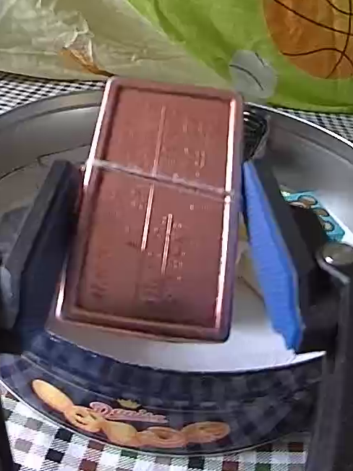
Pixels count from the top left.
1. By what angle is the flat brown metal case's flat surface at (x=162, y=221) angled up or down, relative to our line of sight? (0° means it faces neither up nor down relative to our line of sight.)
Up by 17°.
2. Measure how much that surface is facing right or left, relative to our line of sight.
Right by 5°.
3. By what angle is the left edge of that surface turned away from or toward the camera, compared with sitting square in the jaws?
Toward the camera by 4°.
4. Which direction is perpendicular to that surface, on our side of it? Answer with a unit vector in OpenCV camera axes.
(0.12, -0.26, -0.96)
